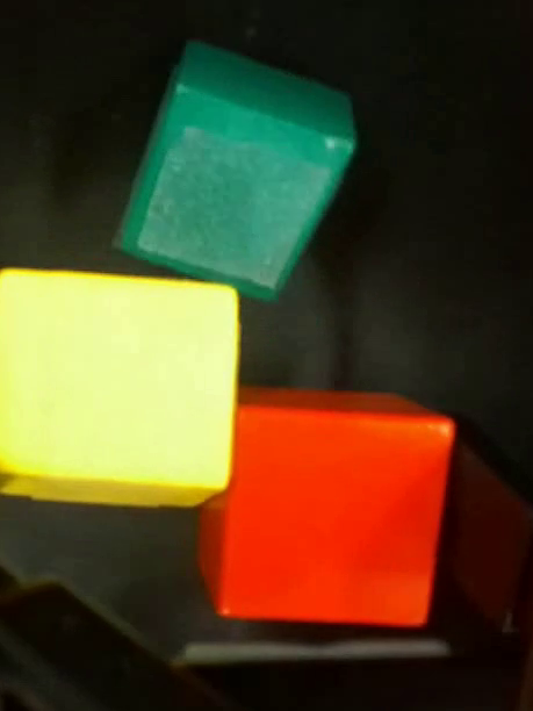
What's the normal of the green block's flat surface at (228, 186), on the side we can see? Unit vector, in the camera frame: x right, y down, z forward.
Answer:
(0.01, 0.57, -0.82)
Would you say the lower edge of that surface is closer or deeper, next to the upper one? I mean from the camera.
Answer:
deeper
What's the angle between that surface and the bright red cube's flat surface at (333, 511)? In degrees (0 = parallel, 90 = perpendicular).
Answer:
29 degrees
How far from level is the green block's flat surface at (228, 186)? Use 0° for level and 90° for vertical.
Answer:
26 degrees
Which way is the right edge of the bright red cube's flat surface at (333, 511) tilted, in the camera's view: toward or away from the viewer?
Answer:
away
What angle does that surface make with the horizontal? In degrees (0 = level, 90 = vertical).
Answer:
4 degrees
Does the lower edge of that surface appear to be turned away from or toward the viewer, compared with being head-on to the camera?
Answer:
away
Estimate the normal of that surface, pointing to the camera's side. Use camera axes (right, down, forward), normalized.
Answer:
(0.19, 0.12, -0.97)
